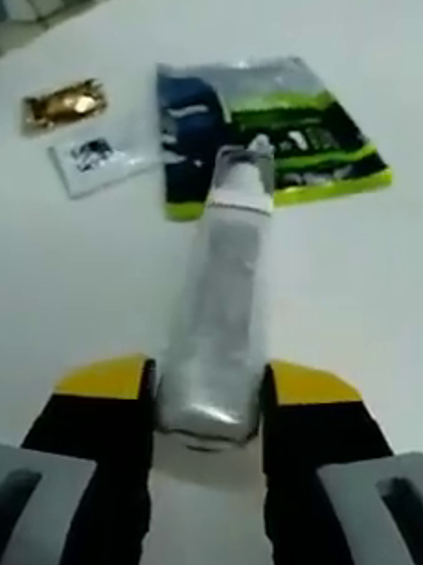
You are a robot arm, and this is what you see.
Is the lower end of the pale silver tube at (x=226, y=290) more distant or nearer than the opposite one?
nearer

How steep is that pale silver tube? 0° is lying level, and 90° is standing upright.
1 deg

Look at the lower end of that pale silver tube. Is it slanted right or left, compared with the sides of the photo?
left

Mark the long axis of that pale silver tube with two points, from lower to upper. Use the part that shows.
(x=199, y=444) and (x=250, y=134)

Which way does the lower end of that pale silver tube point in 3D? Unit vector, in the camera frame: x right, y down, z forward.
(-0.16, 0.81, -0.57)

